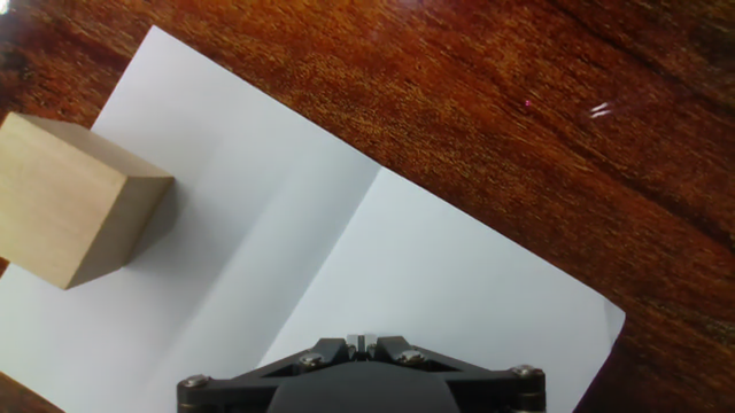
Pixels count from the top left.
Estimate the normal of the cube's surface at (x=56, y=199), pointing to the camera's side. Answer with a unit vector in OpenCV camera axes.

x=0.03, y=0.08, z=-1.00

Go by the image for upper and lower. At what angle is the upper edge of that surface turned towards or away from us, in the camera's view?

Towards by 4 degrees

